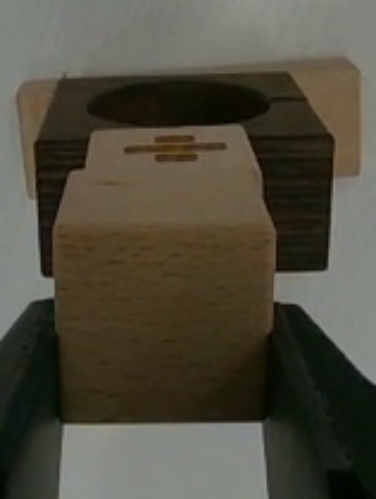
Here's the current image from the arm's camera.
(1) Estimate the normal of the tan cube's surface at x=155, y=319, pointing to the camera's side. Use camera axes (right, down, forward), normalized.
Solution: x=0.02, y=0.32, z=-0.95
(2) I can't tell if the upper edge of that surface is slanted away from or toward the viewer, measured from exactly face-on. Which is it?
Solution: Toward the viewer
